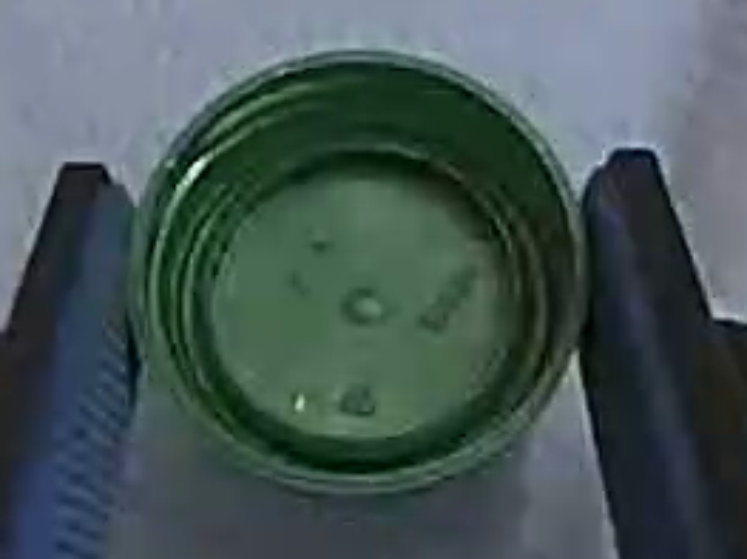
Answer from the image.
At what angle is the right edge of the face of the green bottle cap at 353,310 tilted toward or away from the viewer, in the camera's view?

6° toward the viewer.

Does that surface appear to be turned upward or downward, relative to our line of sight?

Upward.

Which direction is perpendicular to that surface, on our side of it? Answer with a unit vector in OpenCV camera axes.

x=-0.09, y=-0.28, z=-0.96

